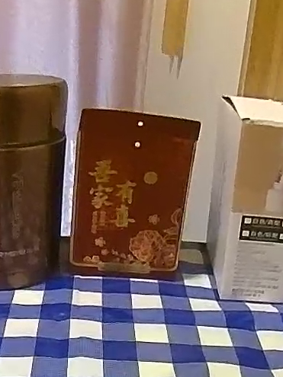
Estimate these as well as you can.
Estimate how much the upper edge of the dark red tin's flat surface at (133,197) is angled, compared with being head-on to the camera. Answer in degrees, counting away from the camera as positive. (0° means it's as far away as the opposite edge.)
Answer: -19
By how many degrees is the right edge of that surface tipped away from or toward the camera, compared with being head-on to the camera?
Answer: Away by 3°
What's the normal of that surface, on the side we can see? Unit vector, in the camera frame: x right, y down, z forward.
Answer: x=0.07, y=0.30, z=-0.95
